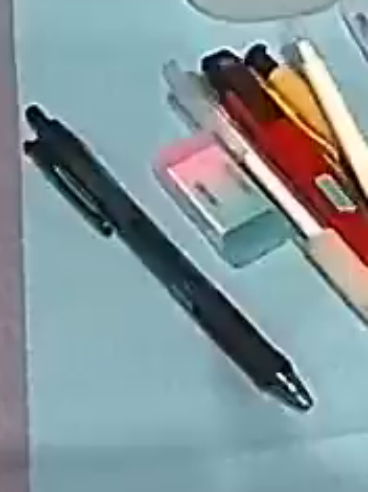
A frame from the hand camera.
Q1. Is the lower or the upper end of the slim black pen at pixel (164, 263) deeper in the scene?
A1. the upper end

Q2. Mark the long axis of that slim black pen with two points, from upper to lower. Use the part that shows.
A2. (22, 113) and (311, 406)

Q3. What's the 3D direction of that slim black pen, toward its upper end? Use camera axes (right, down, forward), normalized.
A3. [-0.62, -0.65, 0.44]

